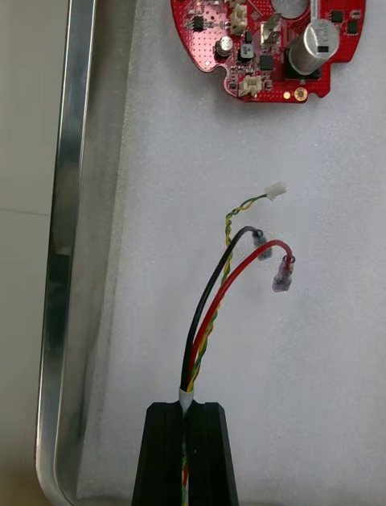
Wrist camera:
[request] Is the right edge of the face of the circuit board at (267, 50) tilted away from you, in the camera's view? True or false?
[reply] true
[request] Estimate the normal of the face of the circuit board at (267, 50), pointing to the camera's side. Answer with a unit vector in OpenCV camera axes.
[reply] [0.17, 0.11, -0.98]
